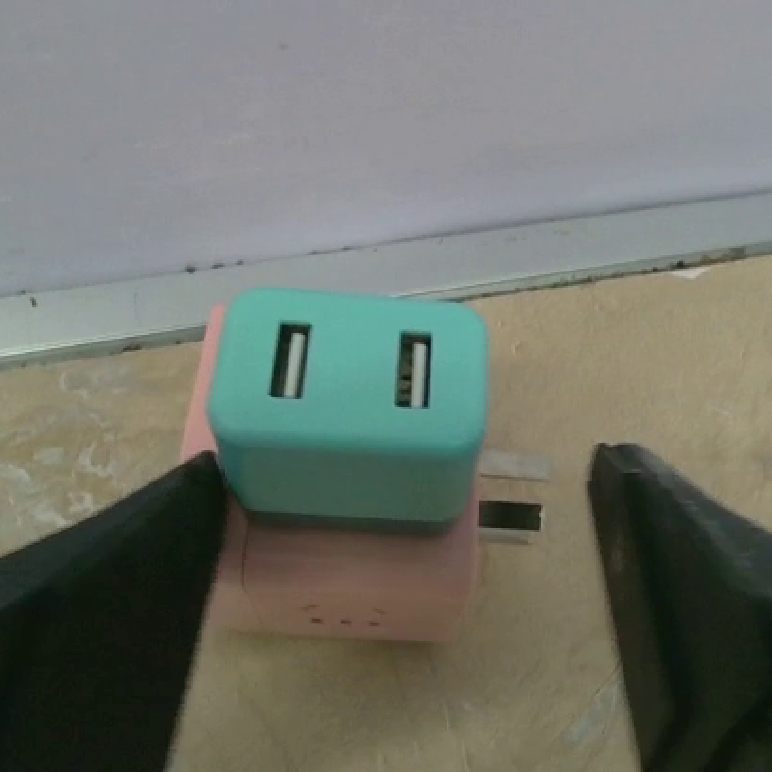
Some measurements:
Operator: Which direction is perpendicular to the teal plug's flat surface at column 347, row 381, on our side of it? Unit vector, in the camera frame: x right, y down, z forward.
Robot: (0.12, -0.40, -0.91)
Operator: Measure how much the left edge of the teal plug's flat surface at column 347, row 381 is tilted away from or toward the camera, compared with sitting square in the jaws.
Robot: 11° toward
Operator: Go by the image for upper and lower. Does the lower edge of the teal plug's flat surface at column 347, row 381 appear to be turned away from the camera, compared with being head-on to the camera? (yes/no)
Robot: no
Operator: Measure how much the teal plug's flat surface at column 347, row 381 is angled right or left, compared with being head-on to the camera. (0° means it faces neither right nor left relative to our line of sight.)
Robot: 5° right
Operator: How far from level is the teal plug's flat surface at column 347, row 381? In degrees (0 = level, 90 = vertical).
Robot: 5°
